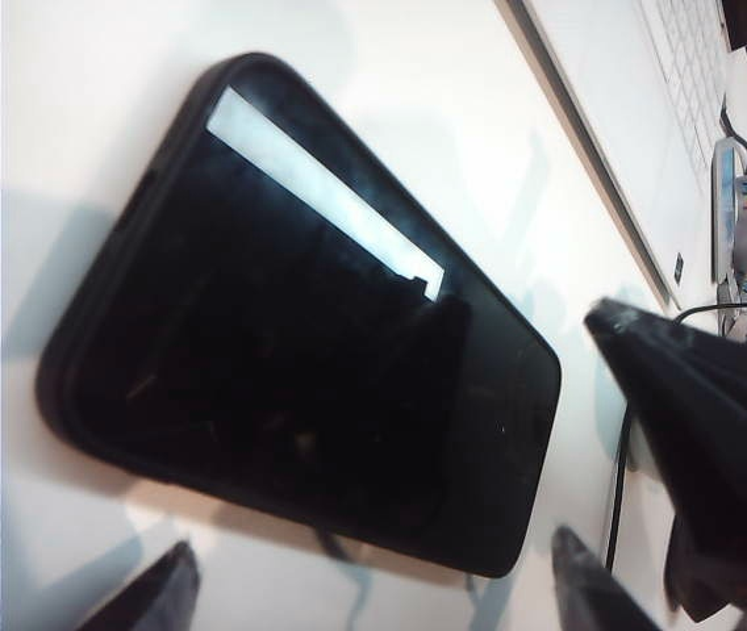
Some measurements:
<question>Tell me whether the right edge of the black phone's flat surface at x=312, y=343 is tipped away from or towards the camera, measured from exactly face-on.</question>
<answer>Away from the camera.</answer>
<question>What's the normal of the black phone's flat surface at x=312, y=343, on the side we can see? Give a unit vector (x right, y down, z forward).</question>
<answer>x=0.73, y=0.06, z=-0.68</answer>
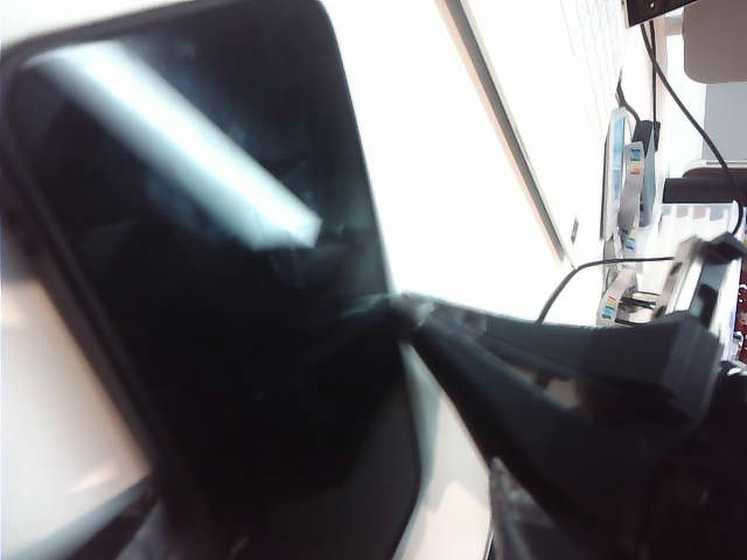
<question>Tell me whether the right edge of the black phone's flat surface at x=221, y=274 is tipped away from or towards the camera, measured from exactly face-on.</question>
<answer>Away from the camera.</answer>
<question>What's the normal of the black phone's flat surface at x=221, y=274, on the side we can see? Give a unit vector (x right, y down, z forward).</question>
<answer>x=0.84, y=0.11, z=-0.52</answer>
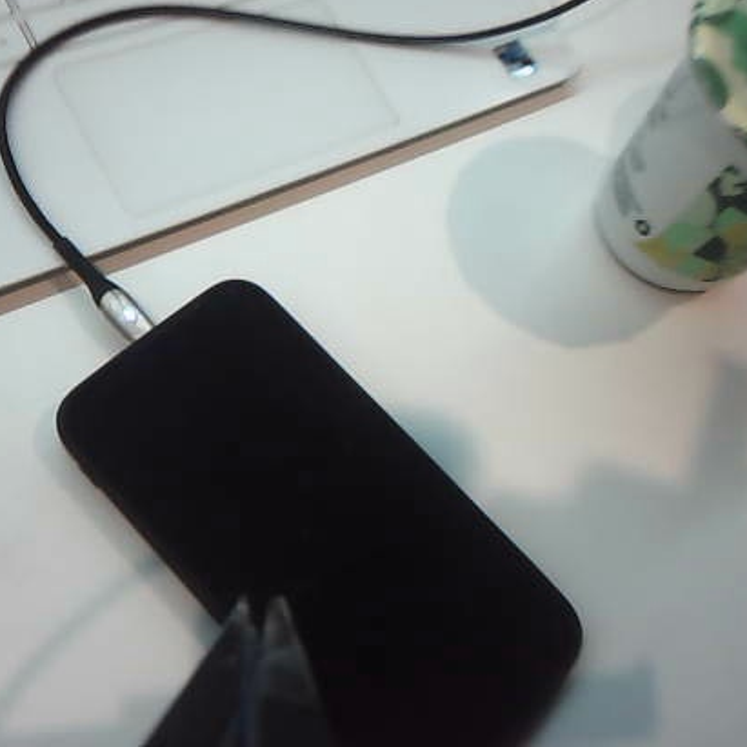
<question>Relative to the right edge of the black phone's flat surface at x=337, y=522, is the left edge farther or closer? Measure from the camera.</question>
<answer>Closer.</answer>
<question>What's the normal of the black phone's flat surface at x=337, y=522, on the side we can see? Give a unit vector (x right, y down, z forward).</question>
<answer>x=0.25, y=-0.32, z=-0.91</answer>
